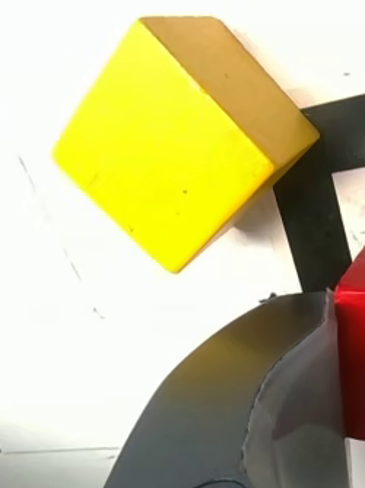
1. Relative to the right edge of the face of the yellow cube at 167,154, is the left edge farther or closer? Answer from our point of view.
Farther.
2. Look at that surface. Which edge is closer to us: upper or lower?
The upper edge.
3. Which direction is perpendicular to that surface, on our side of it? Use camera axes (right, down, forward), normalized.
(-0.42, 0.33, -0.84)
